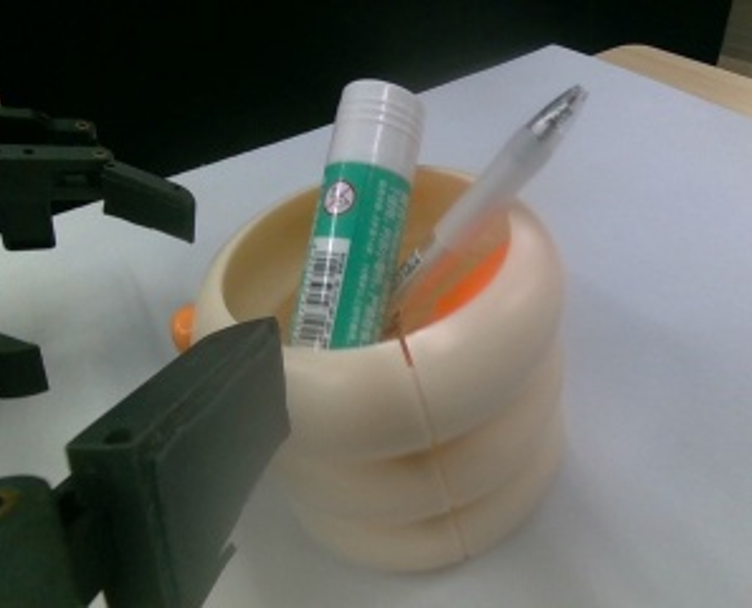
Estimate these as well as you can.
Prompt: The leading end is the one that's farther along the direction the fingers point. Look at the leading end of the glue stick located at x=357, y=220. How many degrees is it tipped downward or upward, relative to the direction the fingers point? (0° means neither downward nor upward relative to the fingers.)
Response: 60° up

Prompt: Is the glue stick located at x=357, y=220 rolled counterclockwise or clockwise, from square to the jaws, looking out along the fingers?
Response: CW

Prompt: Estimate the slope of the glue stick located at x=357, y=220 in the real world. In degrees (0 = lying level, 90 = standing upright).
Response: 33°

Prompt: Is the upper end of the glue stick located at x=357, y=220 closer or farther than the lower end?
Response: farther

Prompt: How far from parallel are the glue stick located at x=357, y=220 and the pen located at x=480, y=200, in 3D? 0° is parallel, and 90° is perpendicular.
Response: 51°

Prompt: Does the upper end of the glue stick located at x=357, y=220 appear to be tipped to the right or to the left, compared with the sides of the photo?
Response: right

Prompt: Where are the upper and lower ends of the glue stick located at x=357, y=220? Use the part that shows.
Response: x=385, y=82 and x=332, y=351

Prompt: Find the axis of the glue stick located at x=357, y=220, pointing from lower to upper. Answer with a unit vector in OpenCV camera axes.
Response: x=0.17, y=-0.97, z=0.18

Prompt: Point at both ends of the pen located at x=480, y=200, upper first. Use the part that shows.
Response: x=585, y=91 and x=383, y=303

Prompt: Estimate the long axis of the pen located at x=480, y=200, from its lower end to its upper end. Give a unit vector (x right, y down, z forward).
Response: x=0.59, y=-0.63, z=-0.50

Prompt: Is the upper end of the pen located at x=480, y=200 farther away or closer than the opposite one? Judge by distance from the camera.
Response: closer

